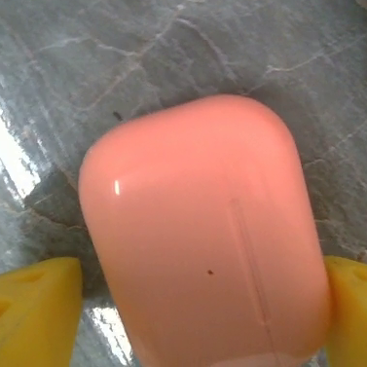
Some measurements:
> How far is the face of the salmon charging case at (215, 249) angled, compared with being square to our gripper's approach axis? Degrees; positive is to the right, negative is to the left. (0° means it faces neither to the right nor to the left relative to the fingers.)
1
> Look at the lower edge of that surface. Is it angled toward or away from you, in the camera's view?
Away.
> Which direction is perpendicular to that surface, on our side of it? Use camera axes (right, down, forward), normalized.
x=-0.02, y=0.30, z=-0.95
